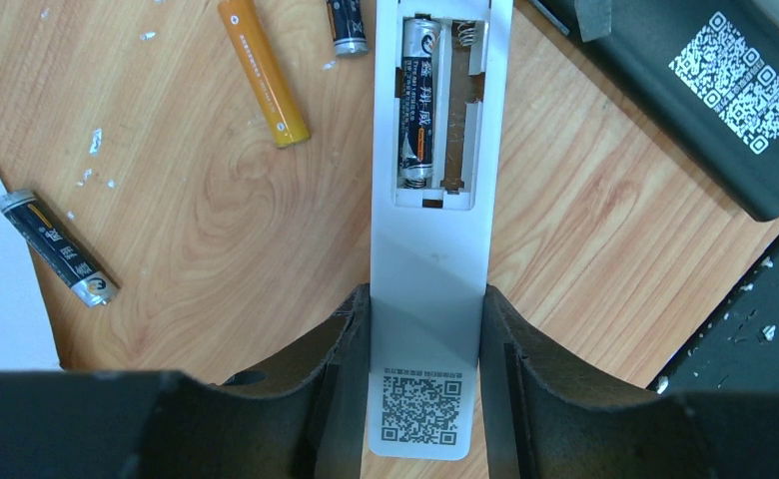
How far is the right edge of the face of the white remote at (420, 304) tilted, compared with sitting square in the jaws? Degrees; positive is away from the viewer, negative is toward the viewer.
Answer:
0
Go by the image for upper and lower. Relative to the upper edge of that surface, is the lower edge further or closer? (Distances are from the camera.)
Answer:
further
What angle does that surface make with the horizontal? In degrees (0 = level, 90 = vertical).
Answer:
3 deg
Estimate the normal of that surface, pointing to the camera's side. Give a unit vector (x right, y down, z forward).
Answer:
x=-0.09, y=0.22, z=-0.97
